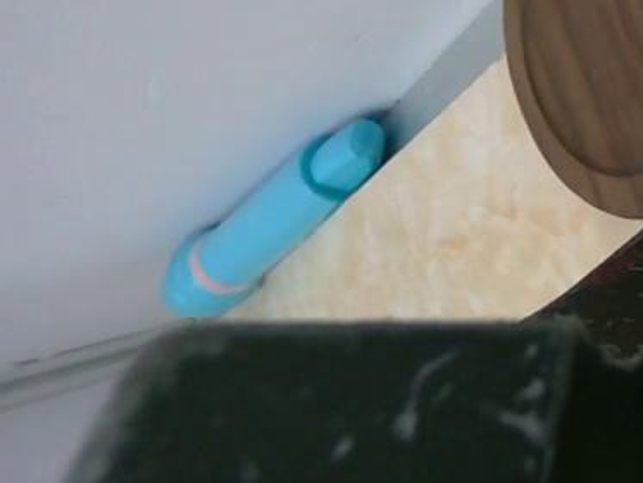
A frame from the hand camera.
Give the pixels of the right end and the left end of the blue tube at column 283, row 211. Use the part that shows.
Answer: column 379, row 125 and column 172, row 311
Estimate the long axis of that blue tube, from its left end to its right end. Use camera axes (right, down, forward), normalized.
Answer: (0.36, -0.31, -0.88)
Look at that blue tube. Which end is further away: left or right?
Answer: the left end
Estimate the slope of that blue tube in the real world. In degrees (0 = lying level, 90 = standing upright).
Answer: 9°
